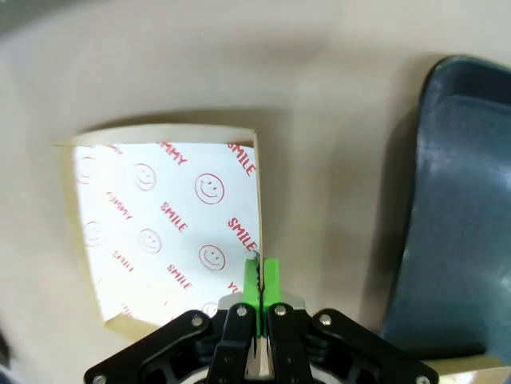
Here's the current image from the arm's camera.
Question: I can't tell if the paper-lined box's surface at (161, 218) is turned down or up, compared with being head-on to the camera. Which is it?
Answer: Down

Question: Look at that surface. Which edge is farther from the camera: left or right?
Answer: Left

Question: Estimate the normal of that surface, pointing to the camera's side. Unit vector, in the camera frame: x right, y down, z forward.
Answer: [-0.15, 0.27, -0.95]

